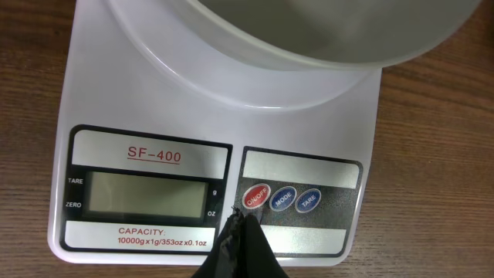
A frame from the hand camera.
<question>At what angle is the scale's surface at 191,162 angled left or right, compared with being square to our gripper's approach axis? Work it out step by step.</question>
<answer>Normal (right, down, forward): [0.23, 0.10, -0.97]
Fingers: [0.01, -0.44, 0.90]
Result: Right by 14°.</answer>
